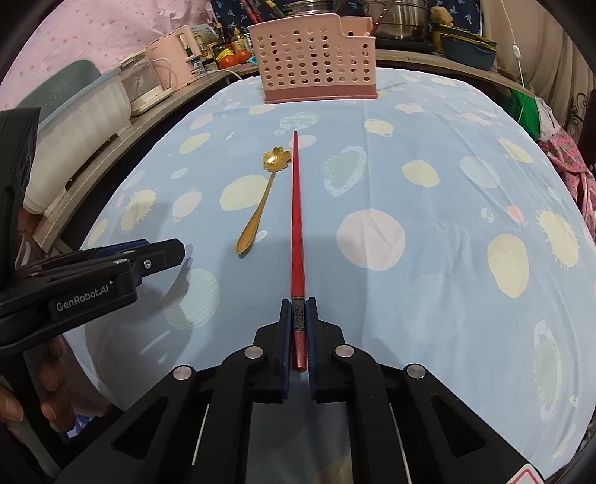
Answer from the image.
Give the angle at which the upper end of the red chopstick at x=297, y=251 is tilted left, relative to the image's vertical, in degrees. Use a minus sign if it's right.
1
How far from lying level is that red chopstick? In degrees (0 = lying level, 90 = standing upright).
3°
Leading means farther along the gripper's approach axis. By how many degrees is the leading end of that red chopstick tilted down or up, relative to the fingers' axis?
up by 38°
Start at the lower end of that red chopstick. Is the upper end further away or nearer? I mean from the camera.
further away
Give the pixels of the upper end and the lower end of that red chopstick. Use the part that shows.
x=295, y=131 and x=300, y=372
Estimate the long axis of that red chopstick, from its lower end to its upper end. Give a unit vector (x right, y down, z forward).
(-0.02, -0.77, 0.64)
